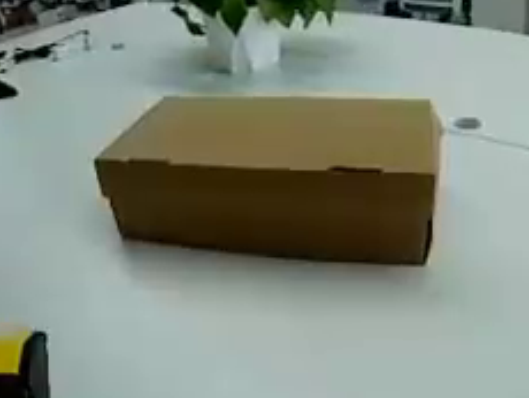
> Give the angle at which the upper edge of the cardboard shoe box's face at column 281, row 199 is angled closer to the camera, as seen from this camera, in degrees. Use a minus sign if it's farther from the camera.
35
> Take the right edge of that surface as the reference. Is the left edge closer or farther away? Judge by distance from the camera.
farther away
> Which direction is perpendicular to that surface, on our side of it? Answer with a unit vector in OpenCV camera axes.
[-0.27, 0.56, -0.79]
